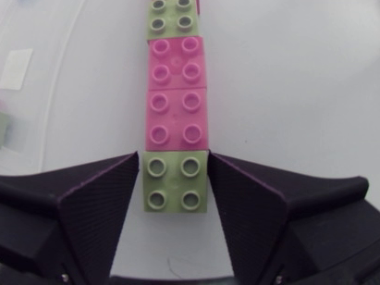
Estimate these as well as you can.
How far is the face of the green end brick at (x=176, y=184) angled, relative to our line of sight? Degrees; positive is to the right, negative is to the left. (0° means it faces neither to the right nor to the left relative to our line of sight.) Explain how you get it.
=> Normal (right, down, forward): [-0.05, 0.00, -1.00]
Result: -7
